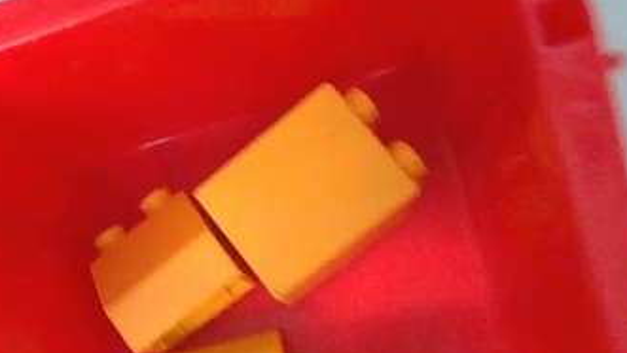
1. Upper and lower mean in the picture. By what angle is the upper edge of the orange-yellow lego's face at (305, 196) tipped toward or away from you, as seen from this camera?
away by 9°
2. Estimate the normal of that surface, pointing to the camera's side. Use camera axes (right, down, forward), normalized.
(-0.03, -0.18, -0.98)
